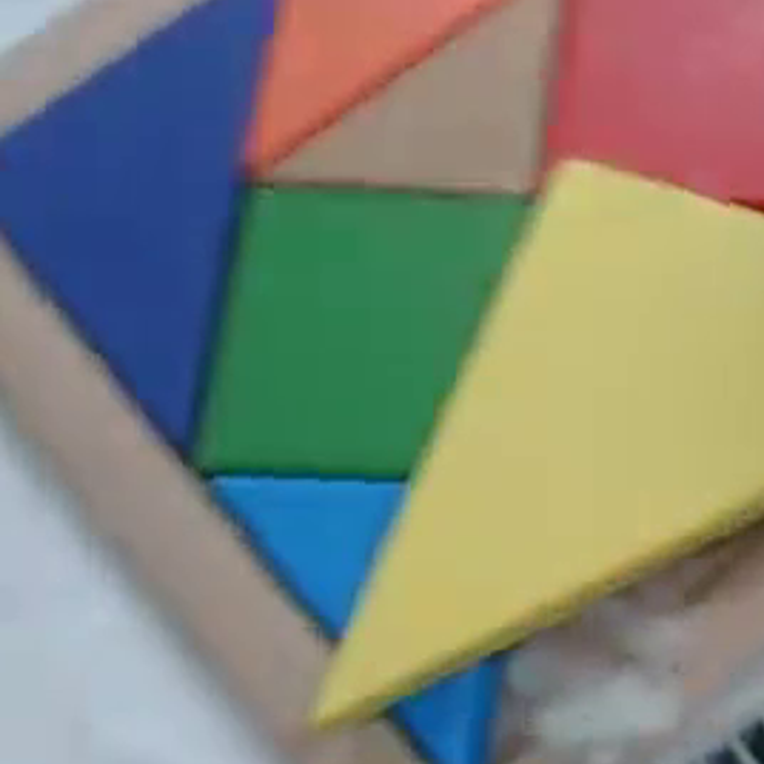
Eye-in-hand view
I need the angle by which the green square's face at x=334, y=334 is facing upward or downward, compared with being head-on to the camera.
upward by 22°
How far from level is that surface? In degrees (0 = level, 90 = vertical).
1°
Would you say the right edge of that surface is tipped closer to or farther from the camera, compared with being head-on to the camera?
closer to the camera
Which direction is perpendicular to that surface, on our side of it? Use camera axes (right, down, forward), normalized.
(-0.36, -0.31, -0.88)
